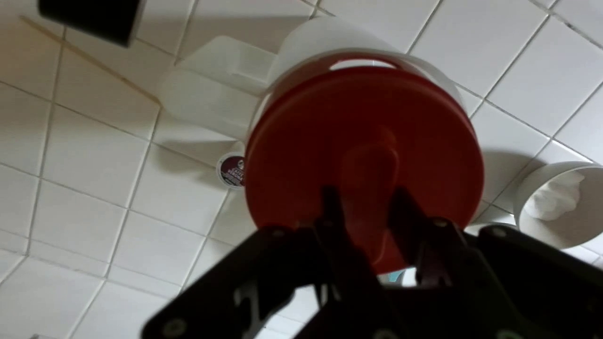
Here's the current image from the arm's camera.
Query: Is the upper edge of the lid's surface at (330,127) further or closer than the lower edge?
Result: Closer
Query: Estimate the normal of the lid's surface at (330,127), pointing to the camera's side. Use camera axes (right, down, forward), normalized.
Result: [-0.04, 0.50, -0.86]
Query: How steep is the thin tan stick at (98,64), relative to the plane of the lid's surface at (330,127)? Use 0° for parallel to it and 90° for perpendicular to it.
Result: 3°
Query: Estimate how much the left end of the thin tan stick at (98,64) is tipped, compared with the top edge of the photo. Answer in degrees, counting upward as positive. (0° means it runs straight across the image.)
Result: 32
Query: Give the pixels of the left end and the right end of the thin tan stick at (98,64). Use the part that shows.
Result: (20,16) and (161,103)
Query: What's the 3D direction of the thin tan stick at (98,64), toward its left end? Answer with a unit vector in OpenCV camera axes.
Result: [-0.80, -0.51, -0.31]
